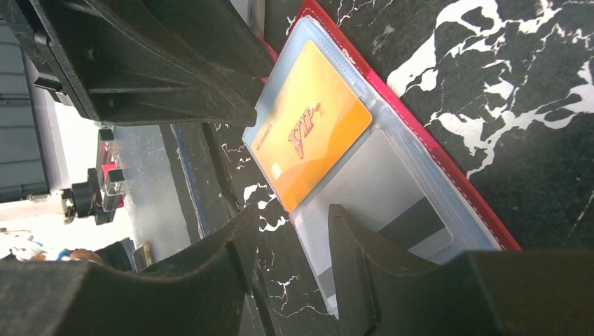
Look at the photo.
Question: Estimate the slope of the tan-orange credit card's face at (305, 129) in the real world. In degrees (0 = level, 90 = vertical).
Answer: 2°.

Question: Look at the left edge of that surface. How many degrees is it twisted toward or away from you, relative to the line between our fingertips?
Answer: Away by 49°.

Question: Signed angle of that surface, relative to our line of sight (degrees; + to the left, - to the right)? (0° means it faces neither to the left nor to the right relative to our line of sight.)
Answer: 47

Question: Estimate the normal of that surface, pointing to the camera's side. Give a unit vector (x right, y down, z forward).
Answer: x=-0.75, y=0.16, z=-0.64

